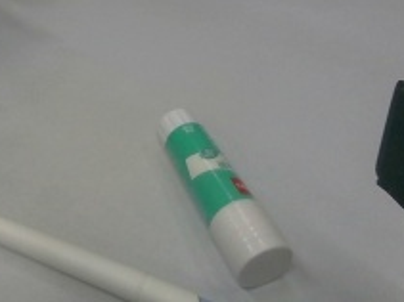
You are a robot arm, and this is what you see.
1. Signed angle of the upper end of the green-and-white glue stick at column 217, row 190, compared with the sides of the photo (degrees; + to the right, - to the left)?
-32
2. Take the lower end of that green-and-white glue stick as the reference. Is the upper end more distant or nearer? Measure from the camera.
More distant
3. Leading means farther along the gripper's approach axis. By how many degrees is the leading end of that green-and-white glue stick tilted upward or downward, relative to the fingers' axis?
14° up
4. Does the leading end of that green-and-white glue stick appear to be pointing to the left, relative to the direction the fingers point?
Yes
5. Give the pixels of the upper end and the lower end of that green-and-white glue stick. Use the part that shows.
column 169, row 112 and column 272, row 280
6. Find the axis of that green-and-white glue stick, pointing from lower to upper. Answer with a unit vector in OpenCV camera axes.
(-0.41, -0.65, 0.64)
